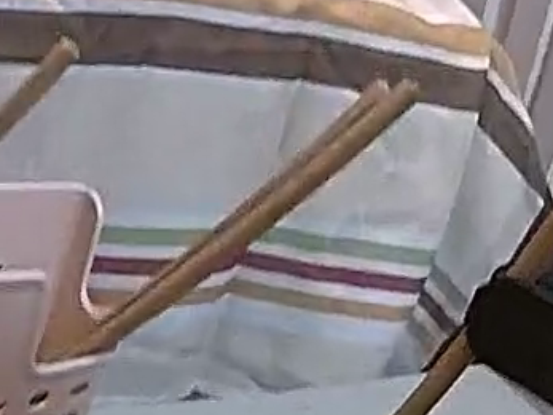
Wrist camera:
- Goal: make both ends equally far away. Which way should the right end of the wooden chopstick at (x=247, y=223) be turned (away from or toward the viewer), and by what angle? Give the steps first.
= Ends: right (x=410, y=80); left (x=76, y=356)
Axis, left to right (right, down, forward): x=0.78, y=-0.61, z=-0.13
Result: turn it 10° away from the viewer
